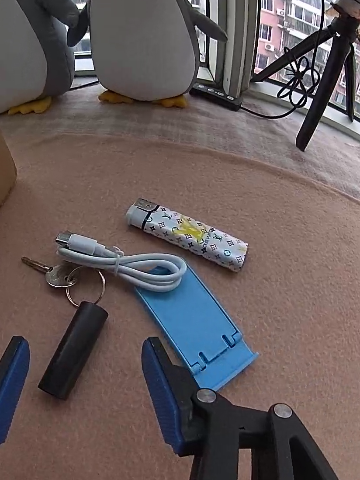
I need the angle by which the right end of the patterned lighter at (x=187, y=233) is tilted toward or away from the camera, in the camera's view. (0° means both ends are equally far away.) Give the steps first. Ends: right (x=244, y=260); left (x=129, y=207)
Axis, left to right (right, down, forward): (0.90, 0.40, -0.14)
Result: 7 degrees toward the camera.
